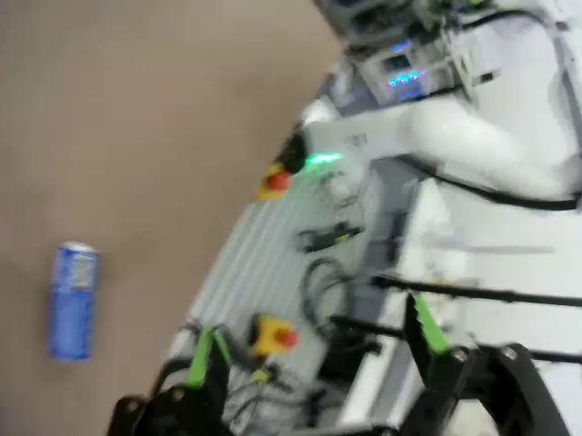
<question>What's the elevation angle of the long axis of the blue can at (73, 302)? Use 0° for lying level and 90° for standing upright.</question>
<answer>1 degree.</answer>
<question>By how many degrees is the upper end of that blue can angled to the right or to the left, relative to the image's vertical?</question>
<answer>Right by 4 degrees.</answer>
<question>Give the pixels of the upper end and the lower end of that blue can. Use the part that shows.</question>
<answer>(79, 243) and (71, 361)</answer>
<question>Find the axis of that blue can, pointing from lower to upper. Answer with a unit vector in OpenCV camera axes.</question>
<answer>(0.12, -0.98, 0.16)</answer>
